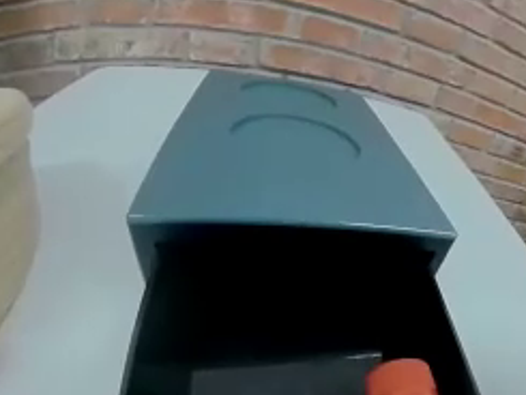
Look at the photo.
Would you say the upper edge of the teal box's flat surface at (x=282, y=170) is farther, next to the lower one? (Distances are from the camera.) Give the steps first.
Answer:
Normal (right, down, forward): (0.07, -0.85, -0.53)
Result: Yes
